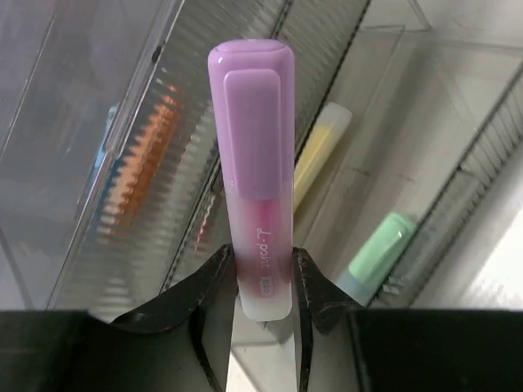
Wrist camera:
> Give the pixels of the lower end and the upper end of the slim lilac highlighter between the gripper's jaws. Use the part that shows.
(268, 320) and (247, 39)
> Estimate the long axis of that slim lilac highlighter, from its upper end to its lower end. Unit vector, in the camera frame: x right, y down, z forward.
[0.06, 0.83, 0.56]
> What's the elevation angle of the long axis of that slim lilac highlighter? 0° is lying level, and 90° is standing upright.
39°
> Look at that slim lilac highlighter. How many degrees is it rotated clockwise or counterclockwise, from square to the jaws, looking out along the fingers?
1° counterclockwise
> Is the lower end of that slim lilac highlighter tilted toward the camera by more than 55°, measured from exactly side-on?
no
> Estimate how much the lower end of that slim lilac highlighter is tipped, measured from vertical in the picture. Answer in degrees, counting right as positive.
4
